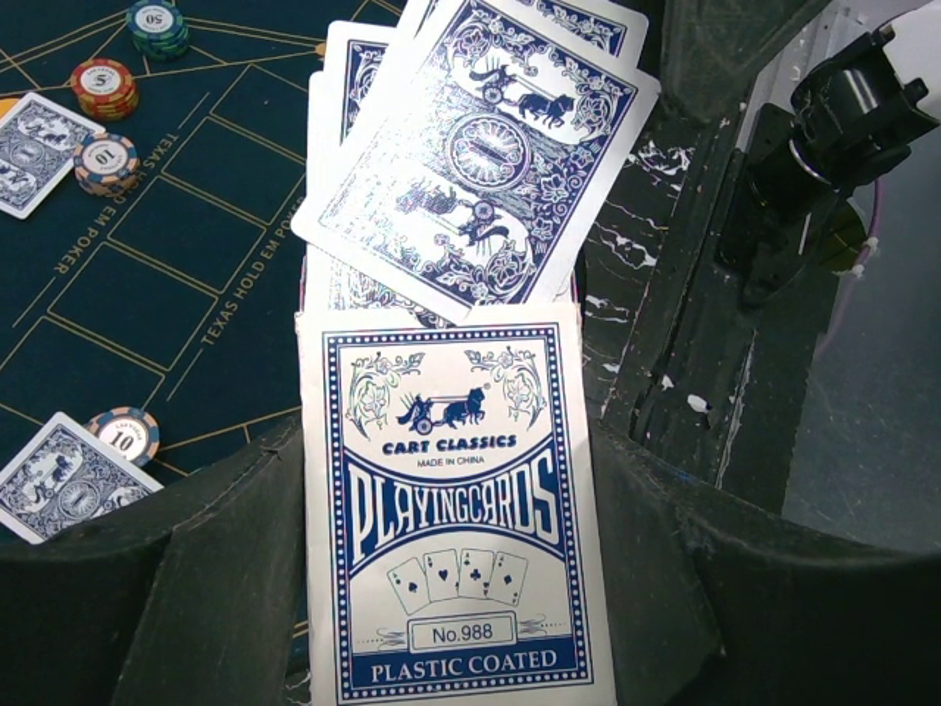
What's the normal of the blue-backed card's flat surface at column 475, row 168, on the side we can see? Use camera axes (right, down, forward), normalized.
[0.13, -0.21, -0.97]
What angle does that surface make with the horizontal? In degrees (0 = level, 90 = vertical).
9 degrees.
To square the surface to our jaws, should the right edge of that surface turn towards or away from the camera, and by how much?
Turn it towards the camera by 6 degrees.
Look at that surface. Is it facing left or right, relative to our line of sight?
Right.
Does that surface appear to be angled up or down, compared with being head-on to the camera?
Up.
